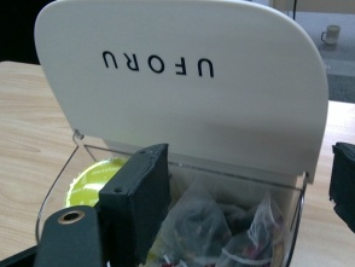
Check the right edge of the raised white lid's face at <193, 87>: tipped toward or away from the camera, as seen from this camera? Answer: toward
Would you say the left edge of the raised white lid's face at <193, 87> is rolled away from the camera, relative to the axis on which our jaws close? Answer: yes
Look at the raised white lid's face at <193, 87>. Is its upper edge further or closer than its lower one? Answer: closer
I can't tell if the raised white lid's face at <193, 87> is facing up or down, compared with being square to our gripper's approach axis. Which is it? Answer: down
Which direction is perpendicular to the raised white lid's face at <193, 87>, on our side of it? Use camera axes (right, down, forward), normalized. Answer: x=-0.43, y=0.60, z=-0.68
